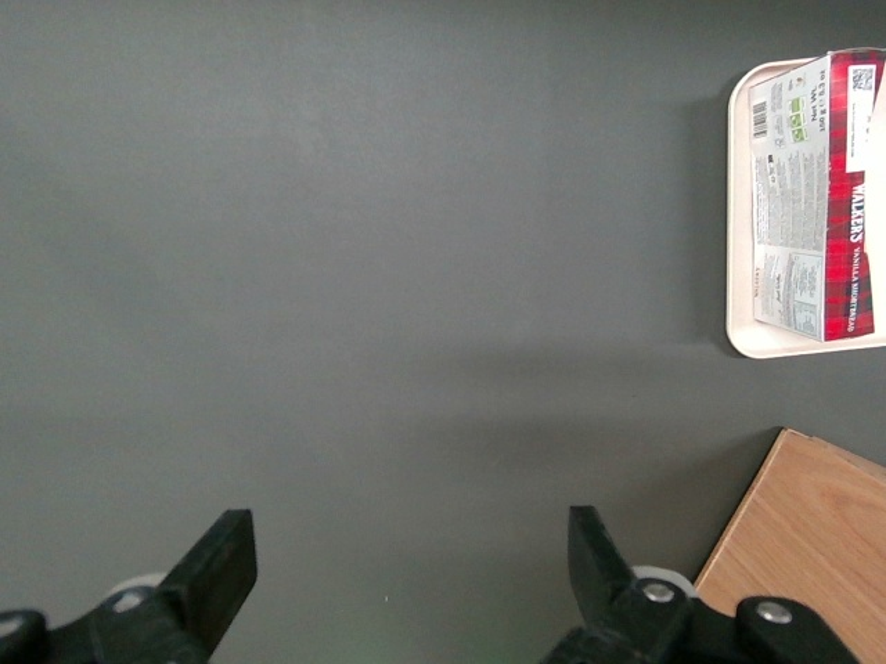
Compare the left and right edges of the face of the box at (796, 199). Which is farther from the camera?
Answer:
The left edge.
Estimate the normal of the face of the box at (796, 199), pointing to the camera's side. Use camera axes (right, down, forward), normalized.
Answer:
(-0.99, 0.12, 0.07)
